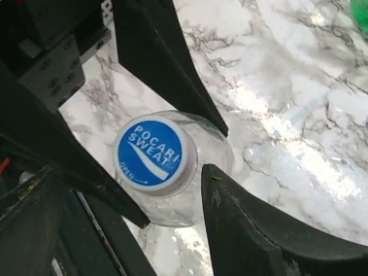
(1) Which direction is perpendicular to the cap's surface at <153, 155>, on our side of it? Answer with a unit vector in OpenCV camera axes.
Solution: [-0.11, -0.18, -0.98]
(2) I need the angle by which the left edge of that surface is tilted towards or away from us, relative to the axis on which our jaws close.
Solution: Away by 12 deg.
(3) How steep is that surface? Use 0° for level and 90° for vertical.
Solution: 17 deg.
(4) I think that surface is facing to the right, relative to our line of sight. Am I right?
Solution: No.
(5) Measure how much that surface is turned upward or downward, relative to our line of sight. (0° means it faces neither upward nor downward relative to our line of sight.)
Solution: Up by 8 deg.
